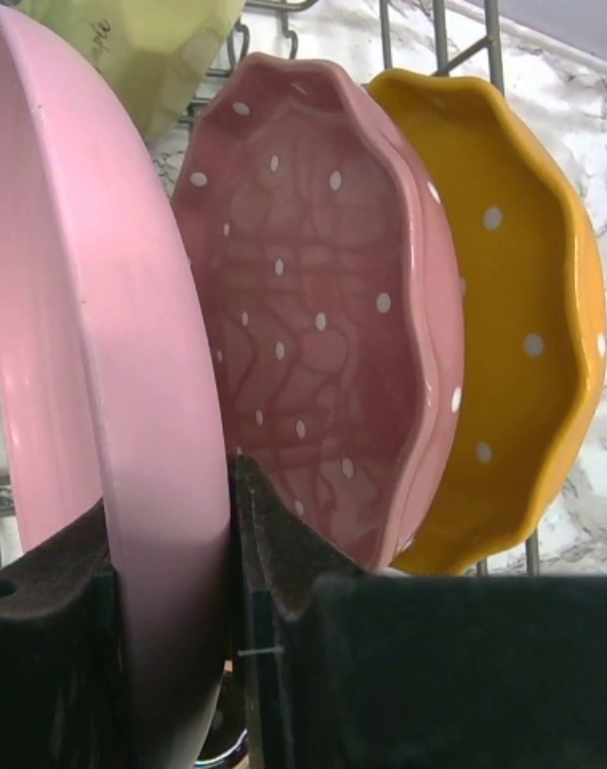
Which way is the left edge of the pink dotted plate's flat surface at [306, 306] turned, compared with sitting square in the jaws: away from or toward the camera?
Away
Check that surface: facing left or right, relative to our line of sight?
Left
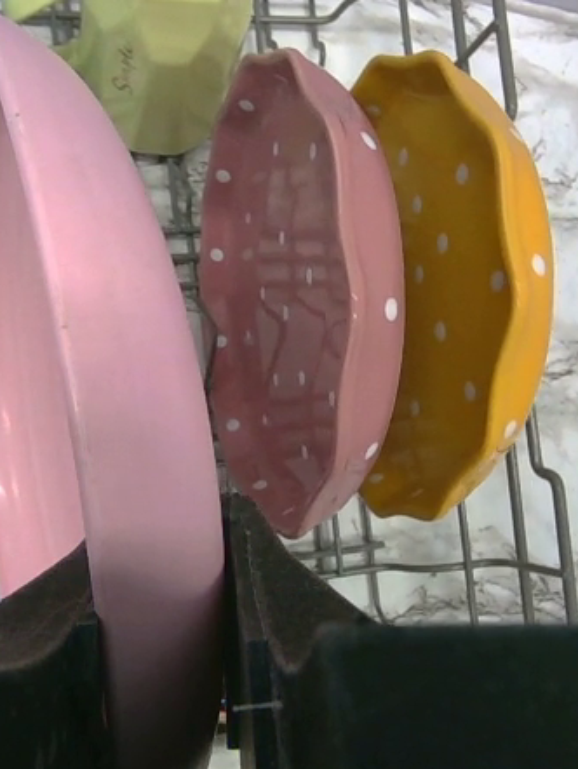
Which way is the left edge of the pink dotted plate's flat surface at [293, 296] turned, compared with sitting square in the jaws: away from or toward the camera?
Away
